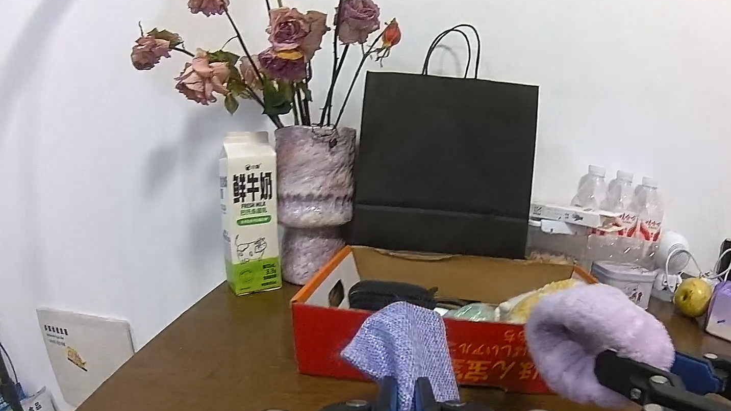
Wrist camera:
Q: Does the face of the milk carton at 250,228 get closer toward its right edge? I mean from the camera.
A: No.
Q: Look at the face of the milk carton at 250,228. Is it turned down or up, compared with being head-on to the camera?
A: Down.
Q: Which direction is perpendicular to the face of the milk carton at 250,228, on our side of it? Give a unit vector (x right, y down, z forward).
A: (0.51, 0.10, -0.85)
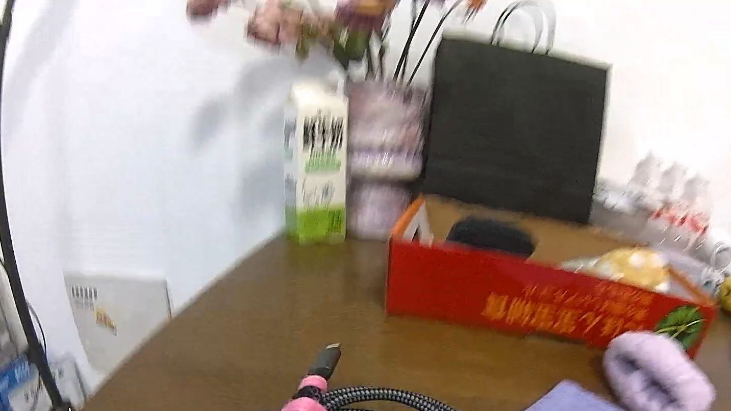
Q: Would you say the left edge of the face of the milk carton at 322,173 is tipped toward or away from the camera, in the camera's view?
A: Toward.
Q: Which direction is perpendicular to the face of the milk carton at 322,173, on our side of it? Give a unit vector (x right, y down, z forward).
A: (0.46, 0.18, -0.87)
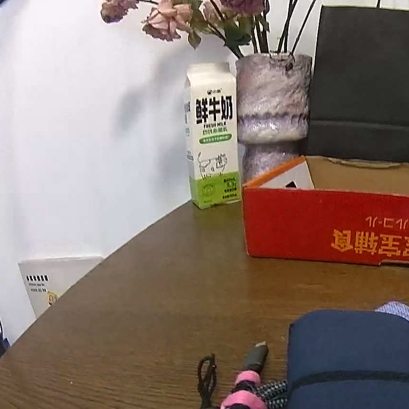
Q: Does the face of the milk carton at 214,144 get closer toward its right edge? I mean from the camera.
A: No.
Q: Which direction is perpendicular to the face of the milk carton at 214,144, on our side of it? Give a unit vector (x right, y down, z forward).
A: (0.21, 0.19, -0.96)
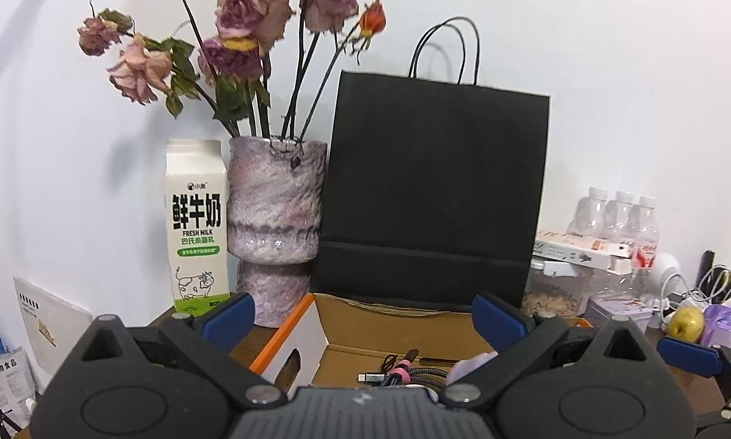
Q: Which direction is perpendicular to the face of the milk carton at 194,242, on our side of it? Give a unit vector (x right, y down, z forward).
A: (0.55, 0.19, -0.81)
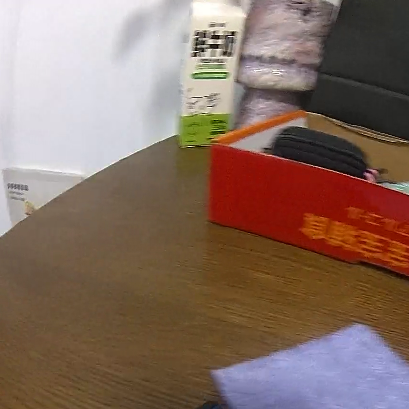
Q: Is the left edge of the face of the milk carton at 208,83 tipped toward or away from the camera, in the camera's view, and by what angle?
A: Toward by 9 deg.
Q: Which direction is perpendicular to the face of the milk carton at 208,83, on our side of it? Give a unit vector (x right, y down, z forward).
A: (0.17, 0.41, -0.90)
